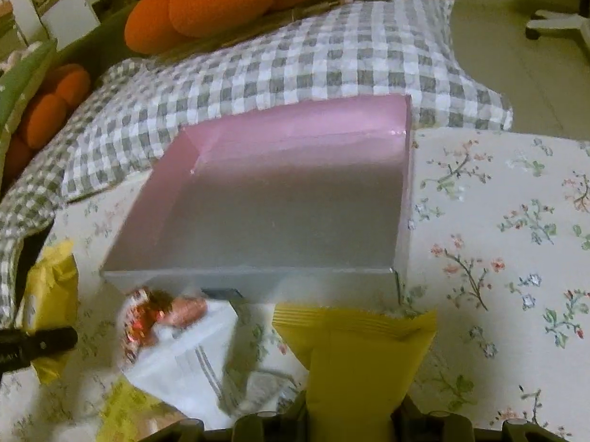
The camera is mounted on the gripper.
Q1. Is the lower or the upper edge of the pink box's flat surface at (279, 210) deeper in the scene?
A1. upper

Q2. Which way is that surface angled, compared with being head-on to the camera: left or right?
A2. left

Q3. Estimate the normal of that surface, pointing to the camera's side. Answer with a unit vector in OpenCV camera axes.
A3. x=-0.31, y=-0.64, z=-0.71

